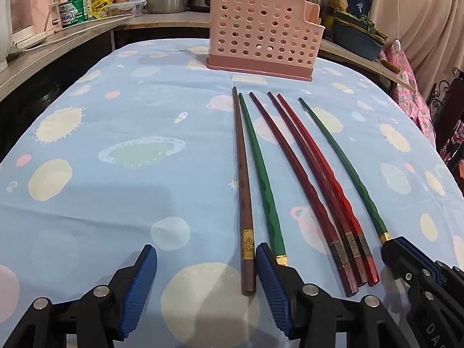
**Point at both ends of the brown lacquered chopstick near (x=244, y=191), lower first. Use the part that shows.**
(x=248, y=296) and (x=233, y=87)

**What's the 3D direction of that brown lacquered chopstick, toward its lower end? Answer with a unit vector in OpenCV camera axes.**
(0.03, 0.73, -0.68)

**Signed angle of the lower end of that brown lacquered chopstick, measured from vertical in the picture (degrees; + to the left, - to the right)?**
-4

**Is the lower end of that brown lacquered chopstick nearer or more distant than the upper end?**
nearer

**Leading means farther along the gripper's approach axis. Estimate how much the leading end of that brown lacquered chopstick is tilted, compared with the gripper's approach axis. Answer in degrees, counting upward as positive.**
36

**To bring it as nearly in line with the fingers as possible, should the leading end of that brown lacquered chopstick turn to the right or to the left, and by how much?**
turn it 4 degrees left

